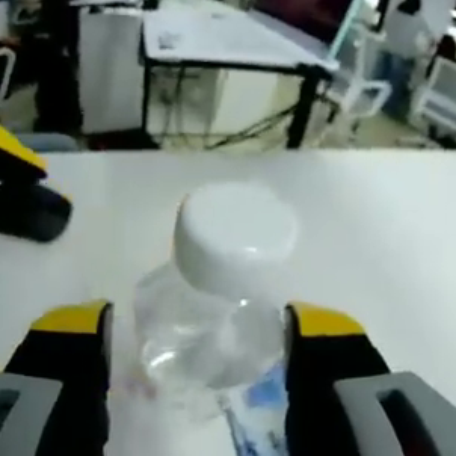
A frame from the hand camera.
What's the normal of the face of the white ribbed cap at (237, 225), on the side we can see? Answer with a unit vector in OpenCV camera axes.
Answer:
(0.18, -0.63, -0.76)
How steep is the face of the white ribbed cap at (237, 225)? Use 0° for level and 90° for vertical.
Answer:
6°
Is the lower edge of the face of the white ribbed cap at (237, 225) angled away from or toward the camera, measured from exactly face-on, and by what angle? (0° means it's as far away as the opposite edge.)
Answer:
toward by 40°
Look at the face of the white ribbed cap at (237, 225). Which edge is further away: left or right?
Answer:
right
